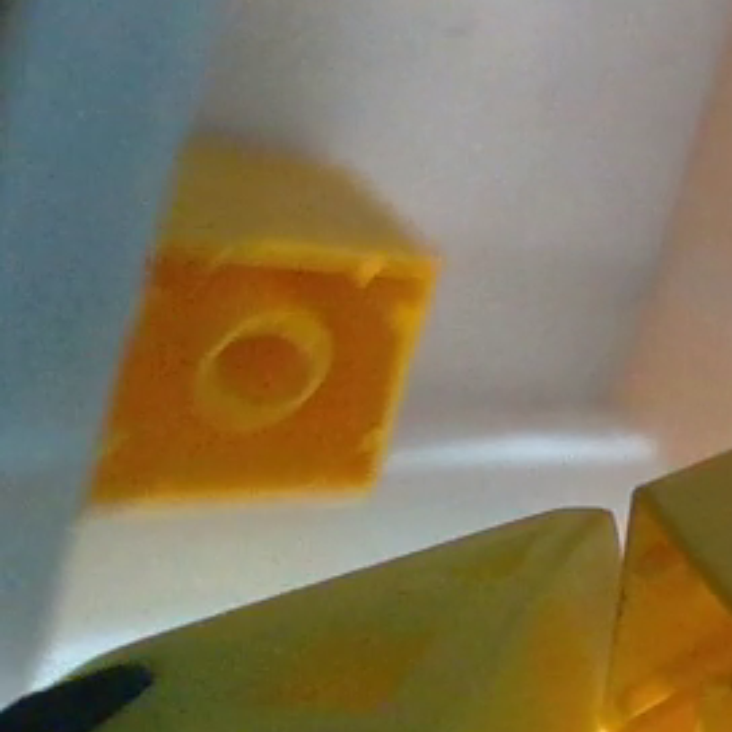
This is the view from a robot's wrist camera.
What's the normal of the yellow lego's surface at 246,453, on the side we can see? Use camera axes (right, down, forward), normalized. [0.36, 0.42, -0.84]
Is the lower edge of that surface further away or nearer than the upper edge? further away
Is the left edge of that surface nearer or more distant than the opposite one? nearer
